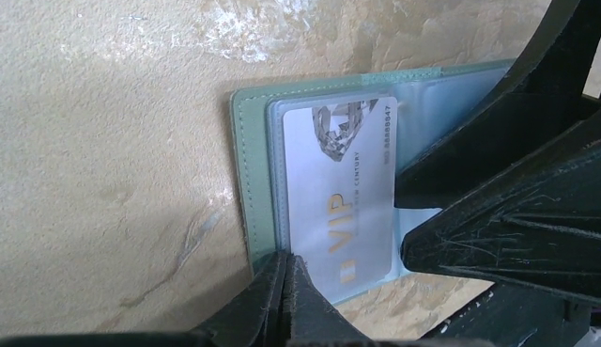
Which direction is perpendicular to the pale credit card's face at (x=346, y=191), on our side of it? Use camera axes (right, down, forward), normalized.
[0.45, 0.23, -0.86]
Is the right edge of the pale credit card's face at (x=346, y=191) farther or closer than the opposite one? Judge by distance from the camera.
Farther
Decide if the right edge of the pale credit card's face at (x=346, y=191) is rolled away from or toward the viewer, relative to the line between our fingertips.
Away
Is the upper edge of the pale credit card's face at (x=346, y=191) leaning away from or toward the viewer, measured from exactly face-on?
Toward
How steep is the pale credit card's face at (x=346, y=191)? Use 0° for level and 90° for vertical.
5 degrees
